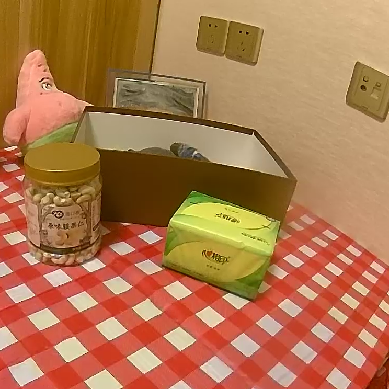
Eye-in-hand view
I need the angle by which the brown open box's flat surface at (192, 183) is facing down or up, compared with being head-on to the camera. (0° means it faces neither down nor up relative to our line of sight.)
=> 27° down
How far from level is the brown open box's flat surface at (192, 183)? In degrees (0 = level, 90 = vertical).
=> 88°
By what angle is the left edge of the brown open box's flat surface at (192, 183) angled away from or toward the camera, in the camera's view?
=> 8° toward the camera
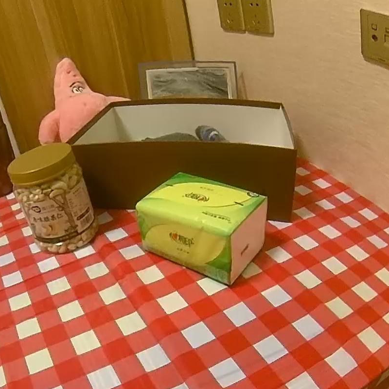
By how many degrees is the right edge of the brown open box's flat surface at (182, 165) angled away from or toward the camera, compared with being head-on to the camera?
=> 11° toward the camera
